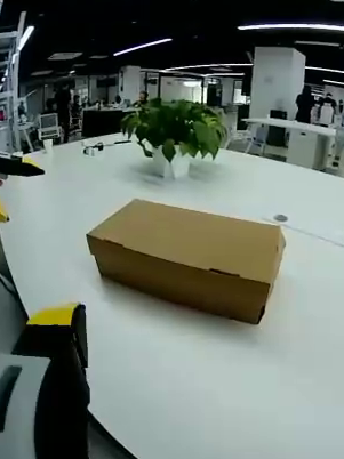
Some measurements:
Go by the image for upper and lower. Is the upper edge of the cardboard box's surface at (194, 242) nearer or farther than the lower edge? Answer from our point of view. farther
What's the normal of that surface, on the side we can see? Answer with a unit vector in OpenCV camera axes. [-0.05, -0.85, -0.52]
